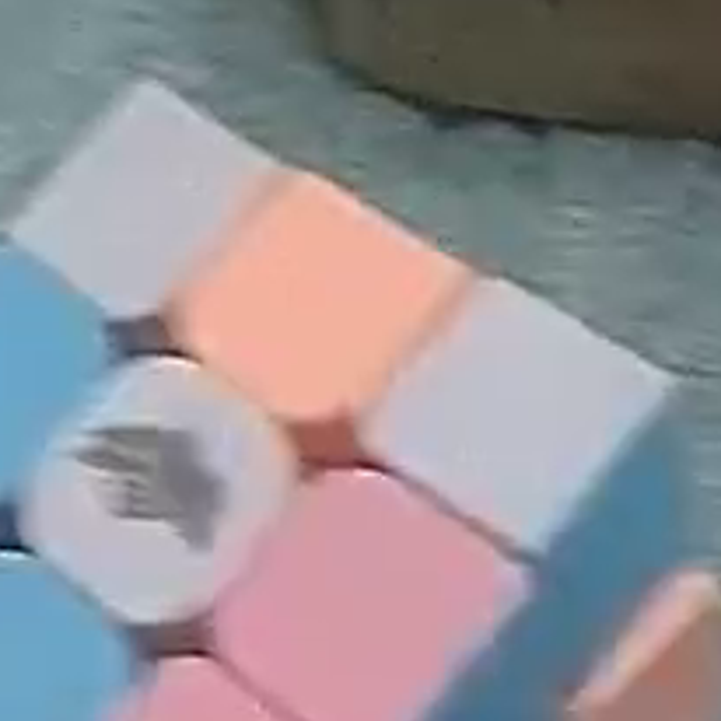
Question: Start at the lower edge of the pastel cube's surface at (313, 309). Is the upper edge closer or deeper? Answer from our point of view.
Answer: deeper

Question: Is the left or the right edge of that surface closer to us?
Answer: the right edge

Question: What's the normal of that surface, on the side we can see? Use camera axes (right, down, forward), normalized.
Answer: (-0.20, -0.57, -0.79)

